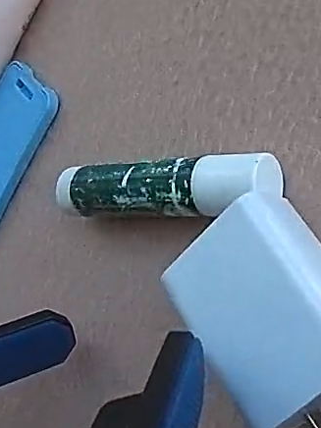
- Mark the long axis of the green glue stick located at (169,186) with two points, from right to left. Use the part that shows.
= (283,176) and (56,196)
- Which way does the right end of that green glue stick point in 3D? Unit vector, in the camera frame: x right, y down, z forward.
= (0.79, -0.05, -0.62)
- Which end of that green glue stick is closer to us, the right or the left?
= Right.
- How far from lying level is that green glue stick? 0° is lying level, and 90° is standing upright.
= 1°.
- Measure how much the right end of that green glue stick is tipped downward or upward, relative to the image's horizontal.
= Up by 5°.
